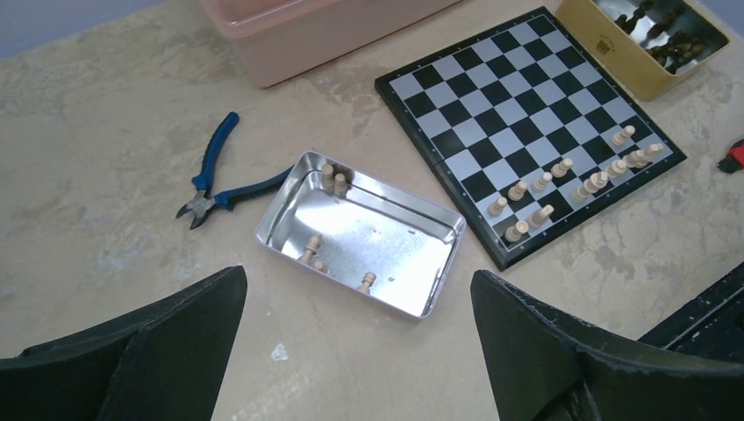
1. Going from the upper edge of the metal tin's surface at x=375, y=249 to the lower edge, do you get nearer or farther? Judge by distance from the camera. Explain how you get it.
Normal (right, down, forward): [0.00, -0.34, -0.94]
Result: Nearer
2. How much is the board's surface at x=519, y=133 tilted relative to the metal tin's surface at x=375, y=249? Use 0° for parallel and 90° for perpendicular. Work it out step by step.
Normal (right, down, forward): [0.01, -0.35, -0.94]
Other normal: [0.00, -0.34, -0.94]
Result: 1°
